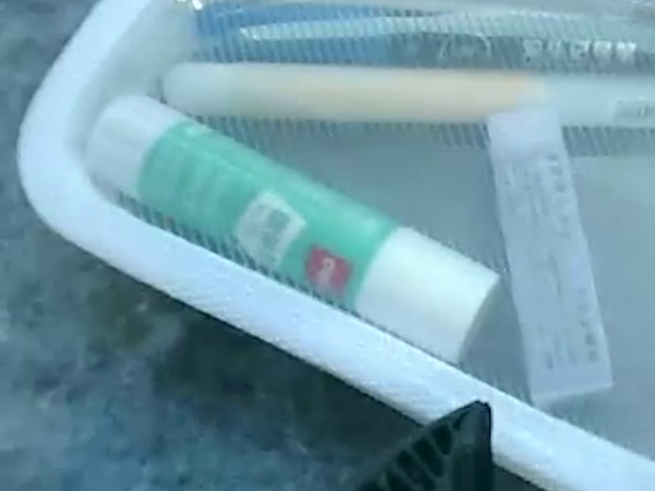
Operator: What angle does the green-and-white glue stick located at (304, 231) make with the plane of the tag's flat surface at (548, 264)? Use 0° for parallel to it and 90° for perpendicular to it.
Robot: 8°
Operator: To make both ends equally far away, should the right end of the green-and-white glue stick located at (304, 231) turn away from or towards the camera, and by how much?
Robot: Turn it 15° away from the camera
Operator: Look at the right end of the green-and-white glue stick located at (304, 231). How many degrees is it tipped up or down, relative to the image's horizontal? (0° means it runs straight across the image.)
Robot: 27° down
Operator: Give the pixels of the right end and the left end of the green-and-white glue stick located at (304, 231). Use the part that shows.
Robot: (480, 320) and (96, 124)
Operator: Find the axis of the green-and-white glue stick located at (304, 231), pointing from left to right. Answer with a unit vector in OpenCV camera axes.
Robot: (0.87, 0.46, -0.21)
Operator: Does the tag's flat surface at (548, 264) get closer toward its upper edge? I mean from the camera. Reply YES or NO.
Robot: NO
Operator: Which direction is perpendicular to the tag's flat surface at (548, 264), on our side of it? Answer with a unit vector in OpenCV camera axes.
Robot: (-0.20, -0.33, -0.92)
